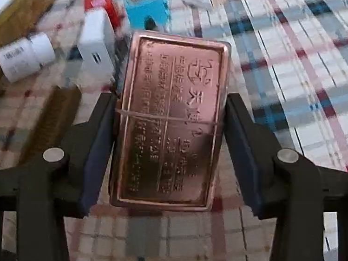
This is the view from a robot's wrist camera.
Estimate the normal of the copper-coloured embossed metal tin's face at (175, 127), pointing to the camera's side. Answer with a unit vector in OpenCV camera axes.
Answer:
(0.08, 0.06, -1.00)
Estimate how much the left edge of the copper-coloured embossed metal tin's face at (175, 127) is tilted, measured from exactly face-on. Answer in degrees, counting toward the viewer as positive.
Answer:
5
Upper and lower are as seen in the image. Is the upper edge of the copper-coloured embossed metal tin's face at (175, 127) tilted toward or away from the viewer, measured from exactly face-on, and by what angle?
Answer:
toward by 3 degrees
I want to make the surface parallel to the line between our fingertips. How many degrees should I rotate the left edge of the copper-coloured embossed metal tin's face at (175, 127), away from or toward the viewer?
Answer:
turn it away from the viewer by 3 degrees
